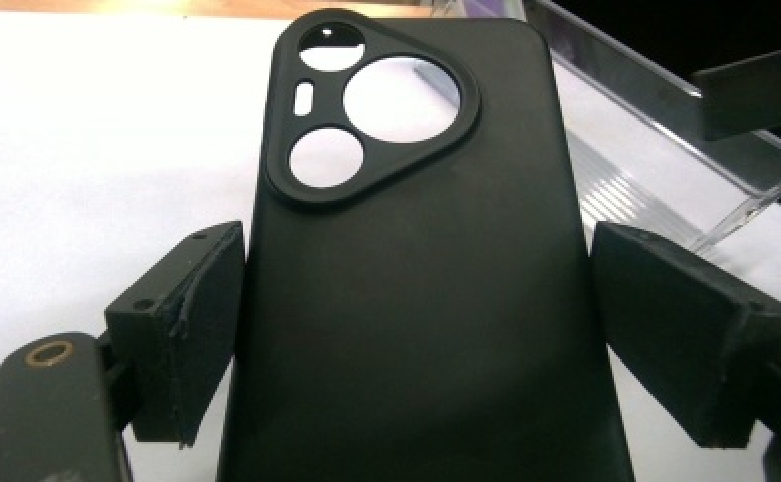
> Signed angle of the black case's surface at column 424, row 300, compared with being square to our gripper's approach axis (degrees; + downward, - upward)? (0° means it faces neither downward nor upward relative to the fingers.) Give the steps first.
Normal (right, down, forward): x=0.09, y=-0.34, z=-0.94
Fingers: x=-0.04, y=-0.30, z=0.95
Result: -37
